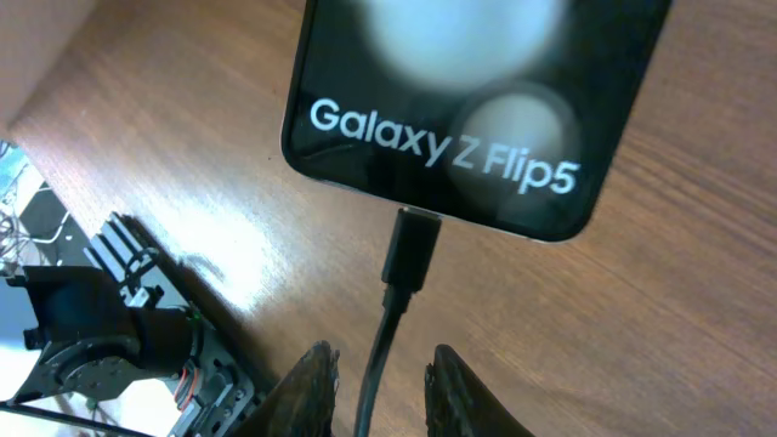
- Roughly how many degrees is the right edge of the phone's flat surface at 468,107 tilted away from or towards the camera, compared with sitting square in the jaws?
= towards by 8 degrees
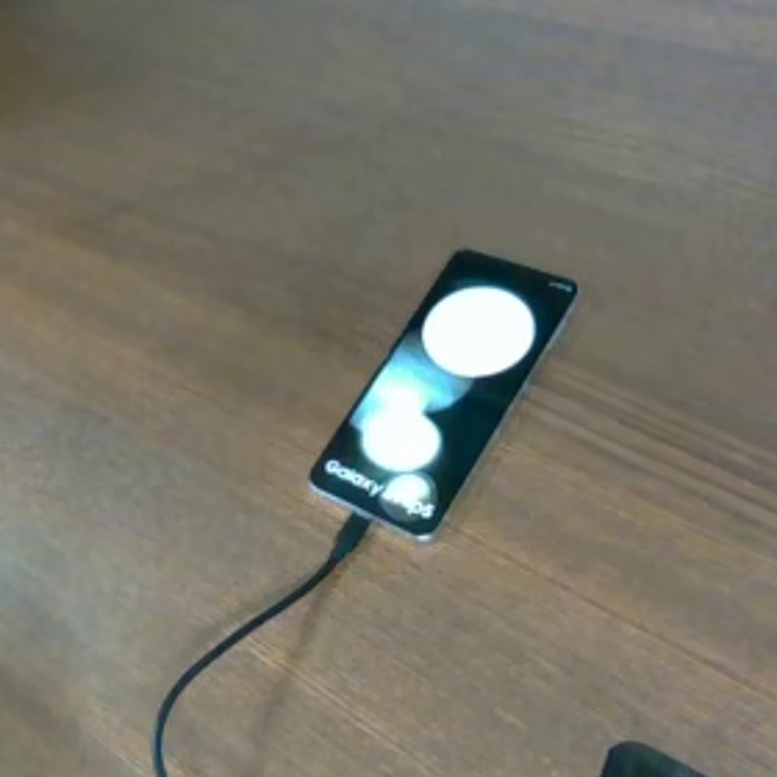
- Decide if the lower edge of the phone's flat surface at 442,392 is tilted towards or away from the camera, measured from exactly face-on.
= towards
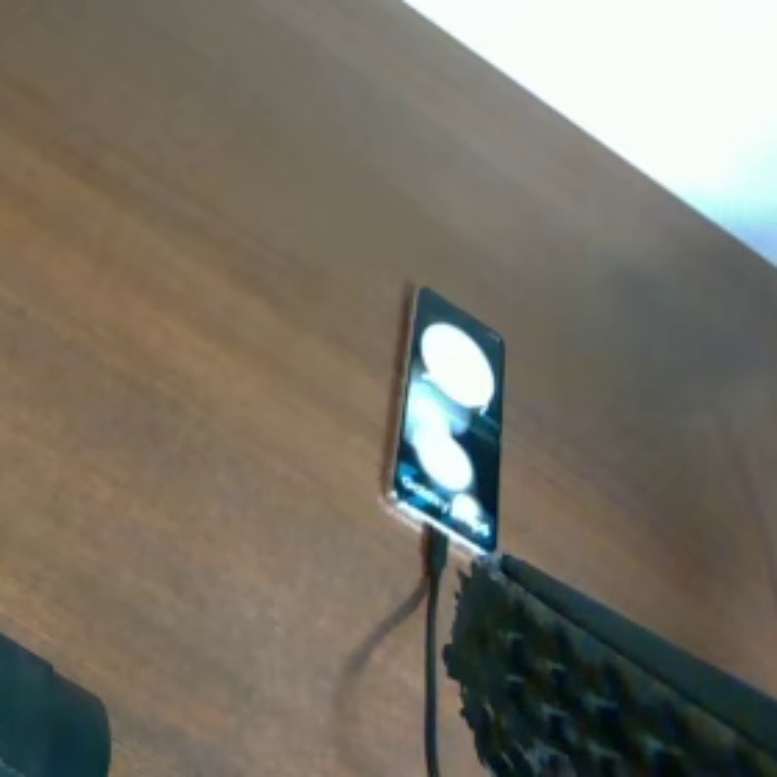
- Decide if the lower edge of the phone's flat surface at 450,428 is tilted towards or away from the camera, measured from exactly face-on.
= towards
